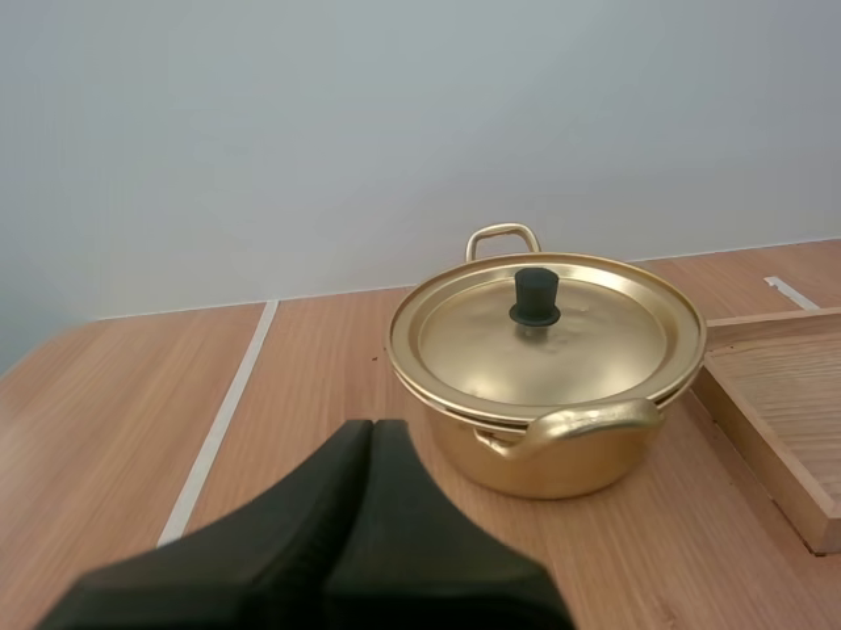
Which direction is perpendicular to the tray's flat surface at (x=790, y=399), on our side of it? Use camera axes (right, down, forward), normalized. [-0.12, -0.85, -0.51]
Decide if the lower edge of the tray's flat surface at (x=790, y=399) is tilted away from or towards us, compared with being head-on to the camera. towards us
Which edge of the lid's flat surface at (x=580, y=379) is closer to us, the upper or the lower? the lower edge
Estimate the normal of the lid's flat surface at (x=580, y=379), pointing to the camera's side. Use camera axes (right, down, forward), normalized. [-0.12, -0.86, -0.50]
